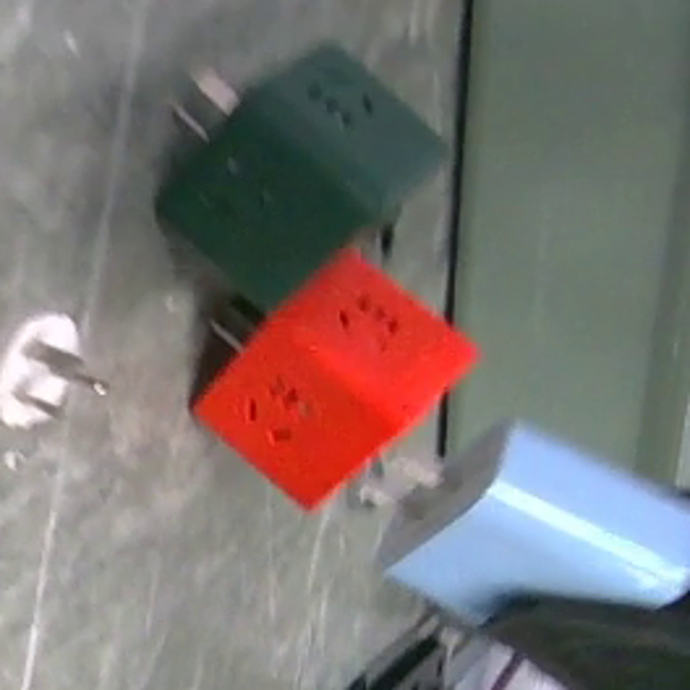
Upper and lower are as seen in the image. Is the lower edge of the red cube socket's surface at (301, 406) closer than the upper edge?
No.
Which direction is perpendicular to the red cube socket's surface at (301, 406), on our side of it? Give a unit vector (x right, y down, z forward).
(-0.35, 0.41, -0.84)
